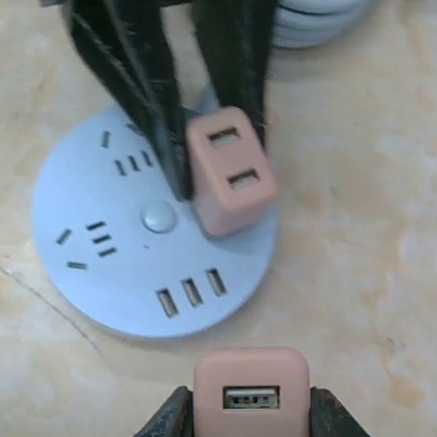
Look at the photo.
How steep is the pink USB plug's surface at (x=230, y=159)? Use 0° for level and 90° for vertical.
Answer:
4 deg
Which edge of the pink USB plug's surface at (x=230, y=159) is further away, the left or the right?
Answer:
right
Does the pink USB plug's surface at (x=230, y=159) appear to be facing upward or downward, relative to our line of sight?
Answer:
up
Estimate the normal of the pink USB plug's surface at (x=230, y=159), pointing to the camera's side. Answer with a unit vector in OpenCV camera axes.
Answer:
x=0.15, y=-0.28, z=-0.95
